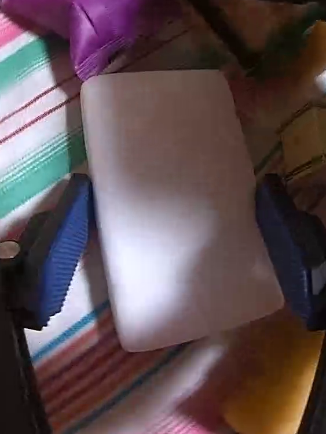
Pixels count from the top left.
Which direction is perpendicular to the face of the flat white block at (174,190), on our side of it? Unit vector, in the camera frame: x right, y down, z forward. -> (0.16, -0.14, -0.98)
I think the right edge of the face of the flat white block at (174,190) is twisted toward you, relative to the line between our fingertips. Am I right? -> No
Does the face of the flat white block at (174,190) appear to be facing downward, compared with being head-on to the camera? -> No
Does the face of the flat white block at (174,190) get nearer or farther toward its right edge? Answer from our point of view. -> Farther
